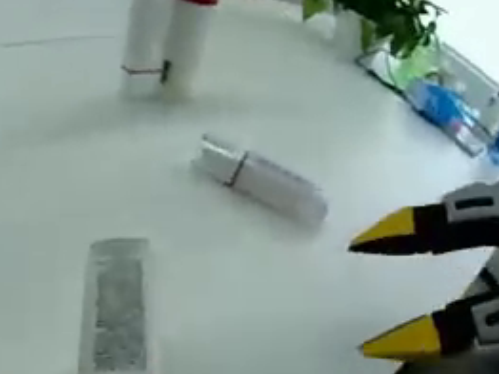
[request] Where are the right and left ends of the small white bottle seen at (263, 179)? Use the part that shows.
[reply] (326, 213) and (197, 148)
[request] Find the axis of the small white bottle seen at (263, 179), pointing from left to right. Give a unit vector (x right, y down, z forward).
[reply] (0.90, 0.43, -0.01)
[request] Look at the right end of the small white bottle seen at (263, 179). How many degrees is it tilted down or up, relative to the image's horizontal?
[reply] 27° down
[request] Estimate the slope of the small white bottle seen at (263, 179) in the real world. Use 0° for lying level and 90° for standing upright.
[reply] 0°
